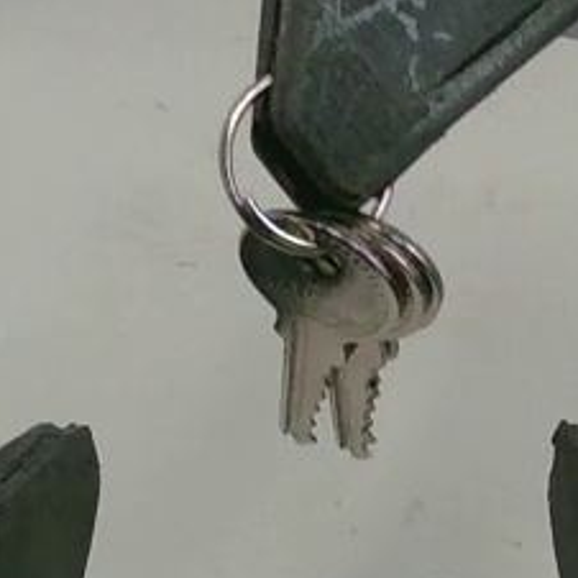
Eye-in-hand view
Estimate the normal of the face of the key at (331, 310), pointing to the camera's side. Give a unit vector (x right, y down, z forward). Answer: [-0.29, 0.57, -0.77]
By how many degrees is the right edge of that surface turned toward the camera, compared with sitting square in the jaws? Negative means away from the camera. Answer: 15
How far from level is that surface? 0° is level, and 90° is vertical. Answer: 78 deg
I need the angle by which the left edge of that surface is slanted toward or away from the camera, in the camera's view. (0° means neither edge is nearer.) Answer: away by 19 deg
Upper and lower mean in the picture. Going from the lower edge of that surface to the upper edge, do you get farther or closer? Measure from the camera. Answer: closer
